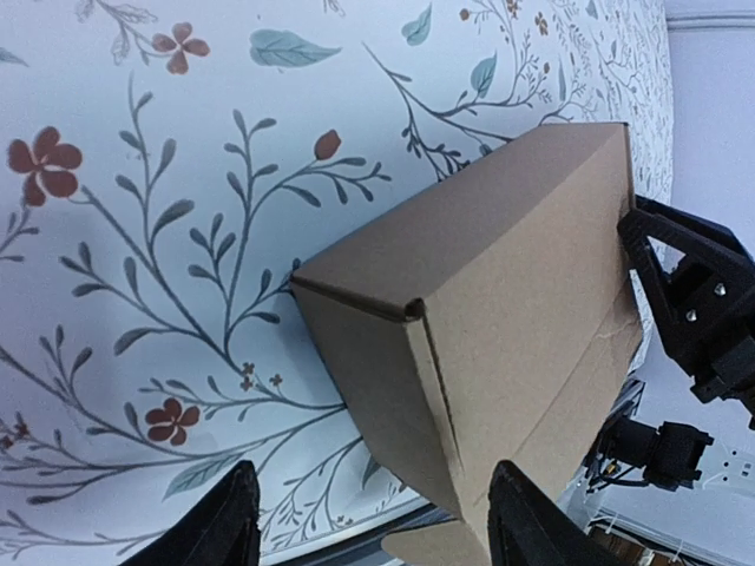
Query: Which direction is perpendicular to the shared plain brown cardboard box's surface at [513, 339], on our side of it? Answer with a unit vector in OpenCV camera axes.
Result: [0.63, 0.13, -0.77]
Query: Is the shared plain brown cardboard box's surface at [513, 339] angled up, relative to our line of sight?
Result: No.
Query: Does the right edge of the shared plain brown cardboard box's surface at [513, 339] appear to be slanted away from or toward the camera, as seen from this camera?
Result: Away from the camera.
